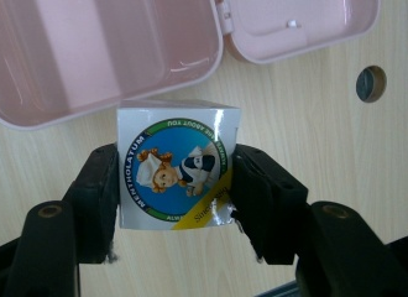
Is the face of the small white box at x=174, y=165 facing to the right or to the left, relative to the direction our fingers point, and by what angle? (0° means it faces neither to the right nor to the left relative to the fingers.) 2 deg to the right.
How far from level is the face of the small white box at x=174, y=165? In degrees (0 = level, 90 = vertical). 9 deg.
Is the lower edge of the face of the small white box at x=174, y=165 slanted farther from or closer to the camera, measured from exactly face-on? Farther from the camera.
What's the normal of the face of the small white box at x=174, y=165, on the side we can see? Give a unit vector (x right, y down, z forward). x=0.22, y=0.20, z=-0.95
